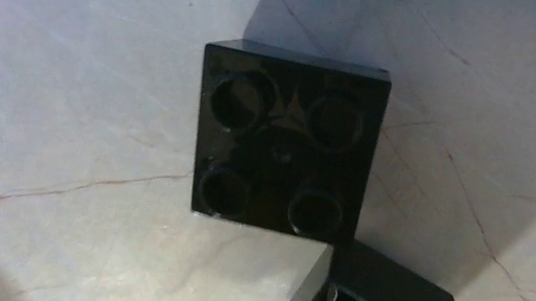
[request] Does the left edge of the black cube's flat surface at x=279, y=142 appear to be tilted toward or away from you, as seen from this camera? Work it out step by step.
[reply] Normal (right, down, forward): x=-0.22, y=0.25, z=-0.94
Result: away from me
